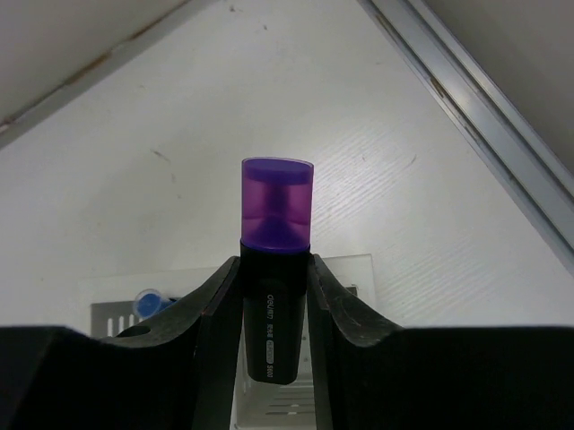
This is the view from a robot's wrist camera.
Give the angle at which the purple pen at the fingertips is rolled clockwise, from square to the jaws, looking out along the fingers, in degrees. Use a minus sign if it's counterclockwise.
3
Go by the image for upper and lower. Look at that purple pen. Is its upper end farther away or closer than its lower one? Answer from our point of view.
closer
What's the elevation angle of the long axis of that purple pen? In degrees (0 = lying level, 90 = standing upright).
21 degrees
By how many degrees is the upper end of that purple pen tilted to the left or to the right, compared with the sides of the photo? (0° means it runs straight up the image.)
right by 2 degrees
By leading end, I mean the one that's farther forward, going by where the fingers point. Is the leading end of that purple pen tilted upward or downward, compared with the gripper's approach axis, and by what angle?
up by 53 degrees
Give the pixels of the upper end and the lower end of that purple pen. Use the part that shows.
x=278, y=158 and x=272, y=383
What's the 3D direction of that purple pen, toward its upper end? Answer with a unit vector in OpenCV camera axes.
x=0.03, y=-0.97, z=-0.22
